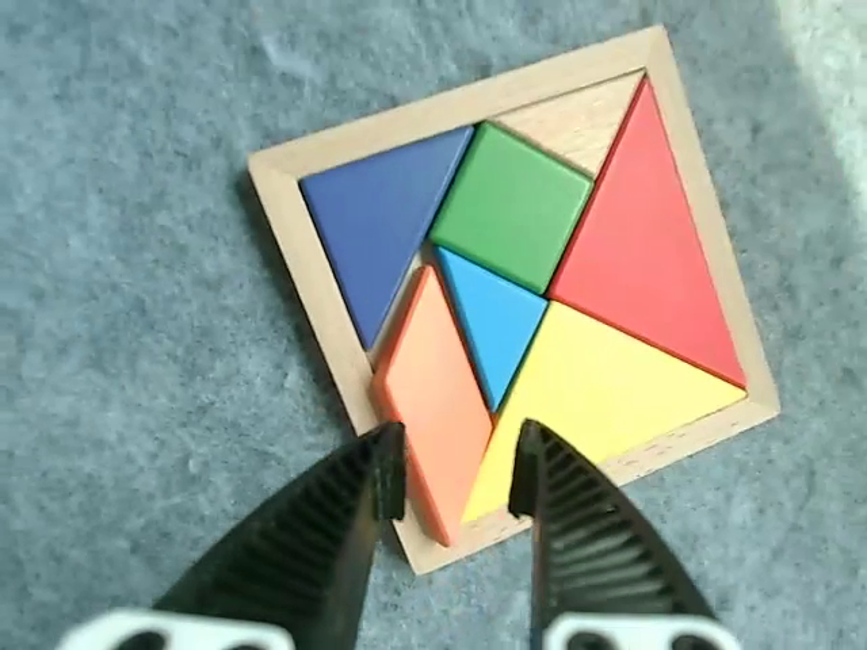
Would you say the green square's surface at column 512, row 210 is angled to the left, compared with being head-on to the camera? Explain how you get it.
Normal (right, down, forward): (0.18, 0.03, -0.98)
Result: No
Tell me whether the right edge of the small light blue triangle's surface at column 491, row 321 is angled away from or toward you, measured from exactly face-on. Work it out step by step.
Normal (right, down, forward): (0.17, 0.04, -0.98)
Result: Away
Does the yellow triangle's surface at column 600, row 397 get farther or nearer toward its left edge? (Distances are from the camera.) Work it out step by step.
Normal (right, down, forward): (0.18, 0.05, -0.98)
Result: Nearer
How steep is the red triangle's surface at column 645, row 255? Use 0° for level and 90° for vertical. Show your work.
Normal (right, down, forward): (0.19, 0.03, -0.98)
Up: (0.17, 0.05, -0.98)
Result: 1°
